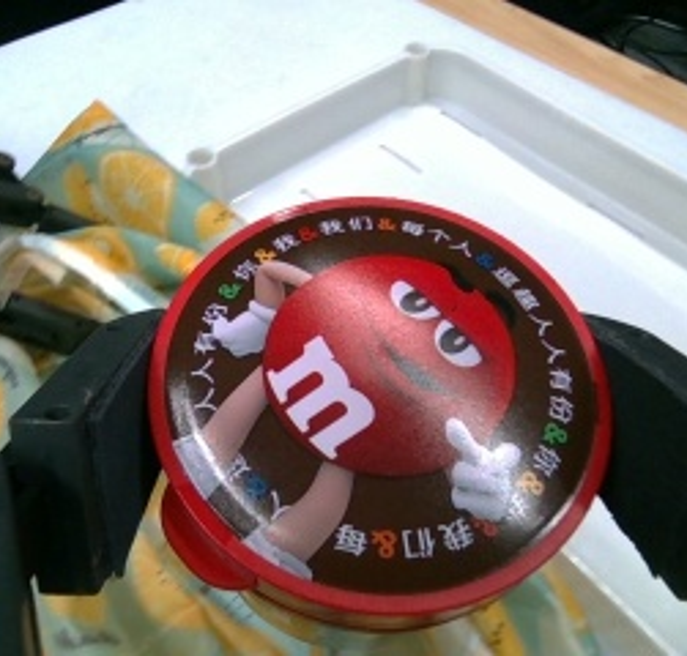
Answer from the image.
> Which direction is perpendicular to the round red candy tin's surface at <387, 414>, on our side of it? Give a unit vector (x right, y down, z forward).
(0.07, -0.48, -0.87)
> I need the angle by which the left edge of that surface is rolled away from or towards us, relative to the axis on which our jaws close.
towards us by 1 degree
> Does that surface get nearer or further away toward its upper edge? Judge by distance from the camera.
further away
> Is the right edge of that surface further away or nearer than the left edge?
further away
